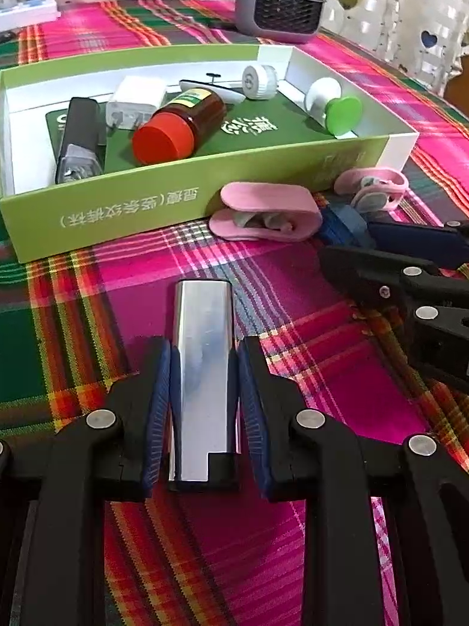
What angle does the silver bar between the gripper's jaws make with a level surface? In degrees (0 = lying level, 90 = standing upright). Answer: 1°
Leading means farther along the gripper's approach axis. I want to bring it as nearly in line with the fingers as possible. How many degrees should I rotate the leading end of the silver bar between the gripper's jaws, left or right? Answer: 0°
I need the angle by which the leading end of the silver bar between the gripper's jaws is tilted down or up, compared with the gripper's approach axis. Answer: 35° up
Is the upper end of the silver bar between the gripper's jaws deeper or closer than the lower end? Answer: Deeper
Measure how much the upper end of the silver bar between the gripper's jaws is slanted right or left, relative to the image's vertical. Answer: 0°
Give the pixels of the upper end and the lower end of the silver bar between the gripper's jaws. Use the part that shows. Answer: (x=204, y=280) and (x=205, y=489)
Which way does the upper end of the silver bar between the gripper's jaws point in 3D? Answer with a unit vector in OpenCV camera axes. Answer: x=-0.05, y=-0.86, z=0.50
